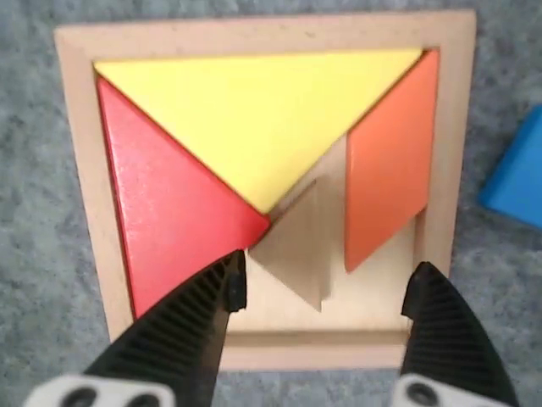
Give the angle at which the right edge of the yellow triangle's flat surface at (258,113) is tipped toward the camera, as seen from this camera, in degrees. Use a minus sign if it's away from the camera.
5
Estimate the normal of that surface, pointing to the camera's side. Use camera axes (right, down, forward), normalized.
[-0.05, 0.28, -0.96]
